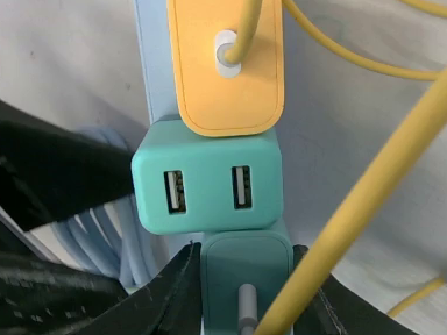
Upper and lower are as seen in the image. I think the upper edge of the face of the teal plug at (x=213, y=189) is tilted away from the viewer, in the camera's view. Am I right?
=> no
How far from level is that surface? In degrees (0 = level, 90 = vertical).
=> 37 degrees
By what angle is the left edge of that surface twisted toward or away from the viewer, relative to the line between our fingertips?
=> 0 degrees
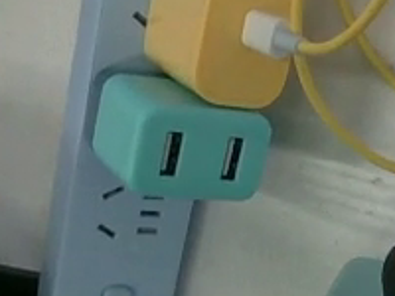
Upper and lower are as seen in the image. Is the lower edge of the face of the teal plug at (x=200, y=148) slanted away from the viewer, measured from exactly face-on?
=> yes
